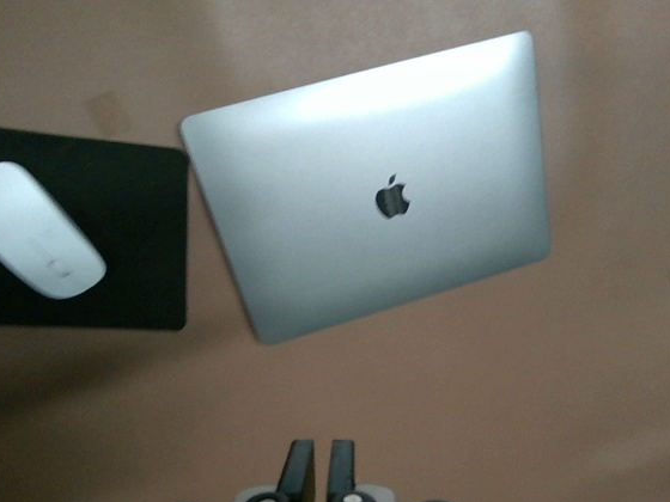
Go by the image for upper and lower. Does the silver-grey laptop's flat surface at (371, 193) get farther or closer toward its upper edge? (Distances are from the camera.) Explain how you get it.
Normal (right, down, forward): (0.17, 0.26, -0.95)
Result: Closer.
